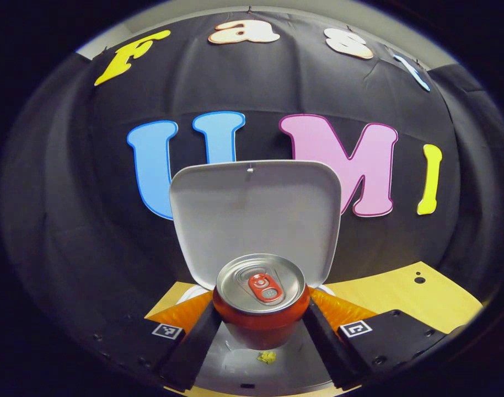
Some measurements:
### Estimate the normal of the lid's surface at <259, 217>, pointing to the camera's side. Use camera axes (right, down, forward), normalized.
(-0.08, 0.24, -0.97)

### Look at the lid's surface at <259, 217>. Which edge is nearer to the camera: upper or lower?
The upper edge

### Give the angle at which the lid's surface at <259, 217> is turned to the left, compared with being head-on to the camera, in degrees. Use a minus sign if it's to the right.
2

